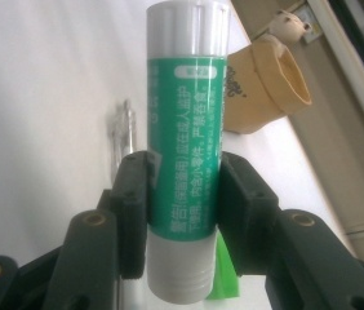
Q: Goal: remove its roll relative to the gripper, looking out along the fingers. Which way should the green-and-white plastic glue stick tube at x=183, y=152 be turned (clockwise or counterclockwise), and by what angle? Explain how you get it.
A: Ends: upper x=183, y=1; lower x=182, y=303
Axis, lower to upper (right, down, forward): x=0.00, y=-0.97, z=-0.24
Fingers: x=-0.09, y=-0.31, z=0.95
Result: Turn it clockwise by 2°
